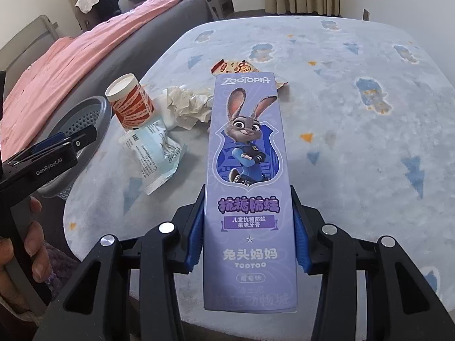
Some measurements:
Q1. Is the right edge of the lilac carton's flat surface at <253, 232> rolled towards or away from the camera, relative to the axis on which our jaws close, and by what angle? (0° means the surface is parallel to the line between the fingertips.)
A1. 1° towards.

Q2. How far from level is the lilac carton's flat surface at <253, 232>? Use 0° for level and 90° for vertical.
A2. 9°.

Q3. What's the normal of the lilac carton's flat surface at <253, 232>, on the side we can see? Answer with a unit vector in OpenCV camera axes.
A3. x=-0.11, y=-0.41, z=-0.90

